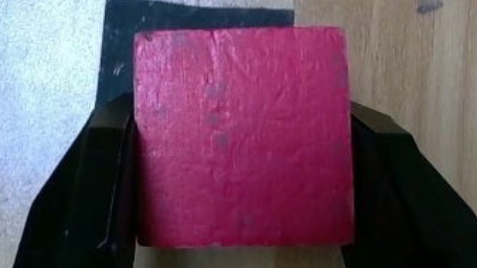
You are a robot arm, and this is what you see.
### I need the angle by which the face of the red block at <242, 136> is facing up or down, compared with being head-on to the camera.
2° down.

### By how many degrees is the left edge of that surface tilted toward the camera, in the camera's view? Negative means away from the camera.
3

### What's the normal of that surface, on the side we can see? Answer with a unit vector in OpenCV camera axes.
x=0.05, y=0.03, z=-1.00

